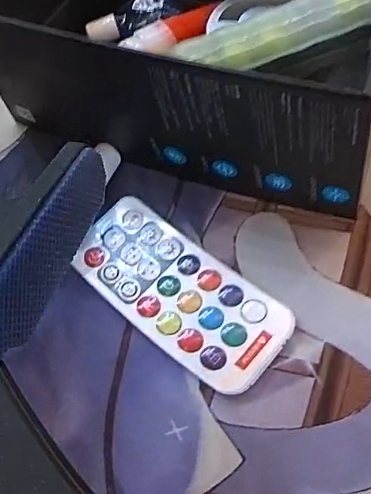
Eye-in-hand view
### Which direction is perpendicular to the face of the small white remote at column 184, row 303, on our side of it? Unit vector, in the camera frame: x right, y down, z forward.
x=-0.21, y=-0.40, z=-0.89

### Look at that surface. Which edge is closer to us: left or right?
the right edge

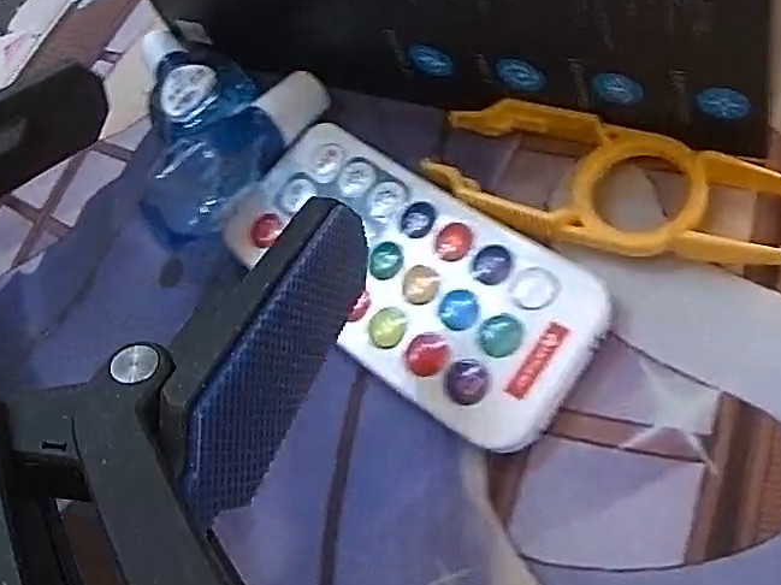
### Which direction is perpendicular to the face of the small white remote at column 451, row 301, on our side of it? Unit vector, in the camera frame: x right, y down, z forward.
x=-0.38, y=-0.39, z=-0.84

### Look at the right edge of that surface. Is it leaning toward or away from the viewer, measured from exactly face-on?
toward the viewer

